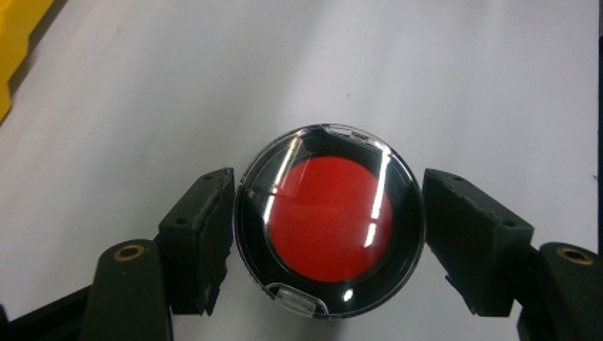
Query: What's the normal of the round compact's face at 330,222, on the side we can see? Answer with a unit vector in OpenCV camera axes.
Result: (0.00, -0.24, -0.97)
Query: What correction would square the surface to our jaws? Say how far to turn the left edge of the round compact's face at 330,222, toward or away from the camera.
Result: 0 degrees
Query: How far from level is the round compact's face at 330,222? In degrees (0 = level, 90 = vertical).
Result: 3 degrees
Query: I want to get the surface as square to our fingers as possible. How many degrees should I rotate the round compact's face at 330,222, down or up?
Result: turn it 32 degrees down
